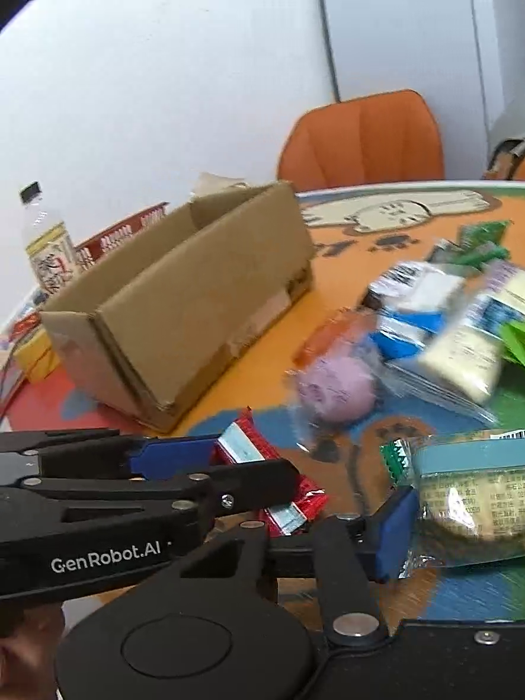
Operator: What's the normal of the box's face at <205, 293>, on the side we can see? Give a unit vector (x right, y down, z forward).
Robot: [0.65, 0.00, -0.76]
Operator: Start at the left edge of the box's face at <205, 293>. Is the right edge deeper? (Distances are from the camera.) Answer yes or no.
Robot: Yes
